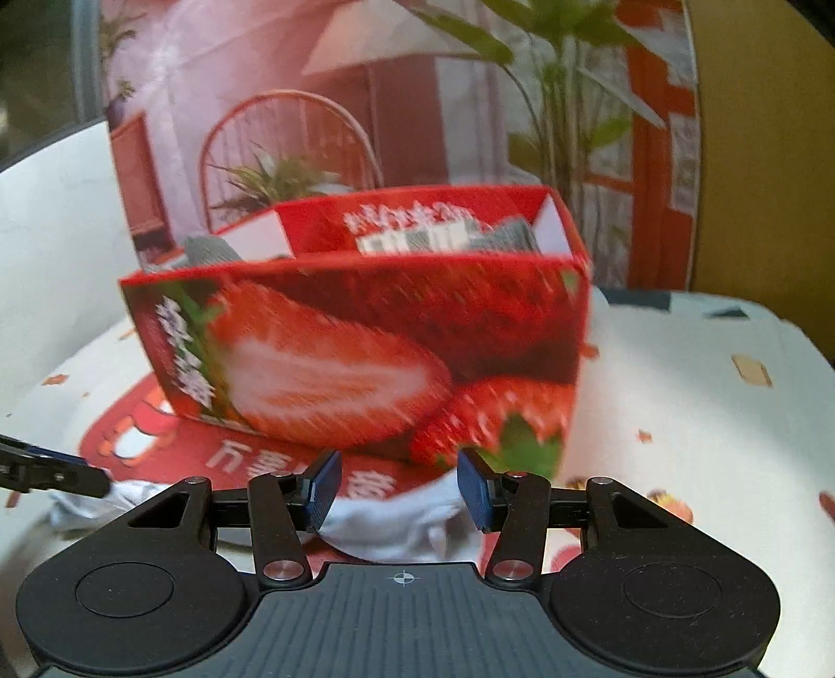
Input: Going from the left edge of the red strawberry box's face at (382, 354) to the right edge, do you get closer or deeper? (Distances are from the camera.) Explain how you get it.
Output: Normal (right, down, forward): [-0.27, 0.50, -0.82]
Result: closer
